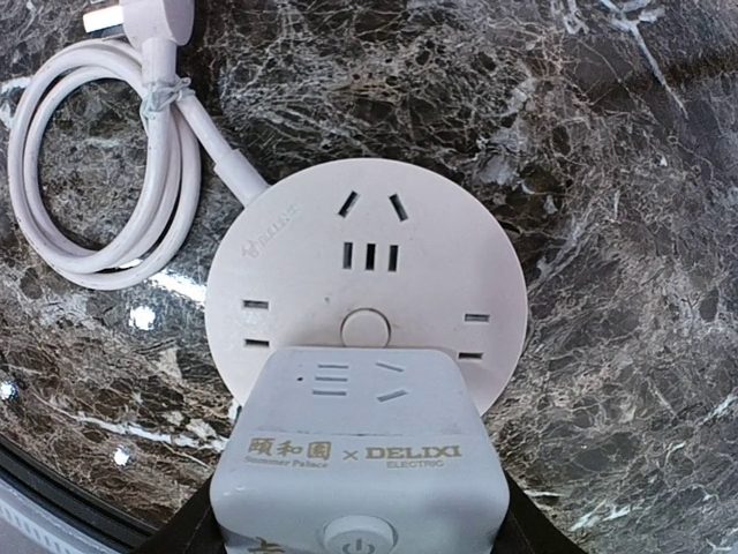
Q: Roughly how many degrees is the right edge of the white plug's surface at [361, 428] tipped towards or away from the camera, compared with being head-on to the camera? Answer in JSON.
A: {"direction": "away", "degrees": 4}
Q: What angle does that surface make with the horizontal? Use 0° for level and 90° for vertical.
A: 88°
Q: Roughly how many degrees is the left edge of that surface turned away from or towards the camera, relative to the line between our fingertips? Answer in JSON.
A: {"direction": "towards", "degrees": 3}
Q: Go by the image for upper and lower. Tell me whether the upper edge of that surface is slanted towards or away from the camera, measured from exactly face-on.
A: Away
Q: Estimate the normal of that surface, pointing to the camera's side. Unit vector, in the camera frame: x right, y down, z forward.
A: x=0.05, y=-0.96, z=-0.29
